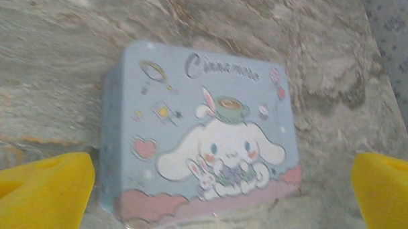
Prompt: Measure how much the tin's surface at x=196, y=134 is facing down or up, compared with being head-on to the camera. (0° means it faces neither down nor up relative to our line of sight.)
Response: up by 5 degrees

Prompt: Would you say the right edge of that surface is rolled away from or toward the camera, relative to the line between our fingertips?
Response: away

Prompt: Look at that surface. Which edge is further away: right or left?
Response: right

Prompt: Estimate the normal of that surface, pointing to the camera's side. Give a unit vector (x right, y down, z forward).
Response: (0.54, -0.13, -0.83)

